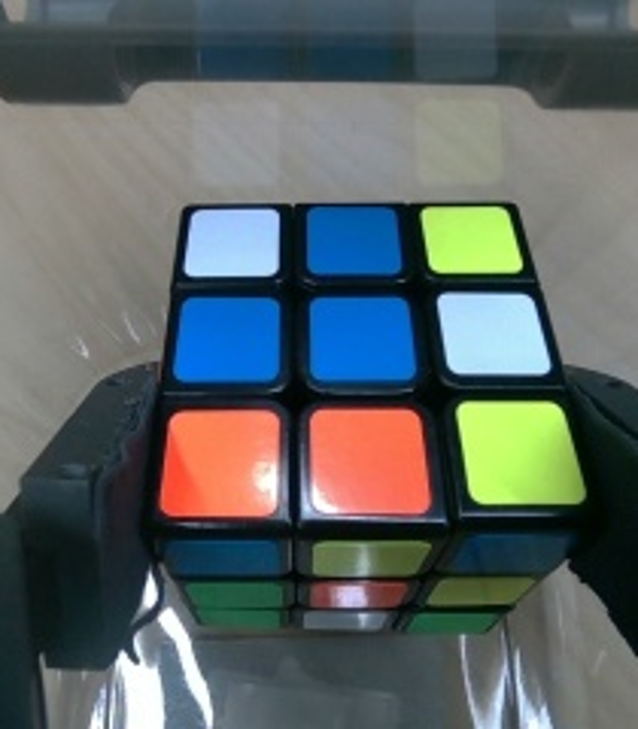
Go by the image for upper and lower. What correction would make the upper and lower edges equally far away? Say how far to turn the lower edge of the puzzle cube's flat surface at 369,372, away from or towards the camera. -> Turn it away from the camera by 31 degrees
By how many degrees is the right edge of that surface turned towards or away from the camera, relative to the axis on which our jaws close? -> Towards by 1 degree
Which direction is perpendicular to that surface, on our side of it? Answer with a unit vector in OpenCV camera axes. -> x=0.02, y=-0.52, z=-0.86
